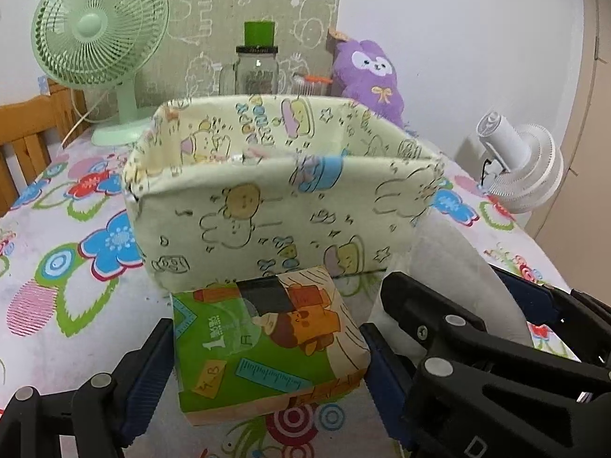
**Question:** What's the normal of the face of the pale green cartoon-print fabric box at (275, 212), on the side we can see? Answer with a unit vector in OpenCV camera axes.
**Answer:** [0.31, 0.64, -0.70]

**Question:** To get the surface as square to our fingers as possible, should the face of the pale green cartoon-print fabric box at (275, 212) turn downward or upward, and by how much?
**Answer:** turn it up by 29°

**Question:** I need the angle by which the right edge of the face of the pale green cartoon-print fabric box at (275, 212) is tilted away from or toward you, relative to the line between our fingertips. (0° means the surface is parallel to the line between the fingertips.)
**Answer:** away by 12°

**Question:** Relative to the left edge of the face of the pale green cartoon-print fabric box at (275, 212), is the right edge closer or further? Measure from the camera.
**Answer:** further

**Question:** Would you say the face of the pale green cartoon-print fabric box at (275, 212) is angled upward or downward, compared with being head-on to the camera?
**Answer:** down

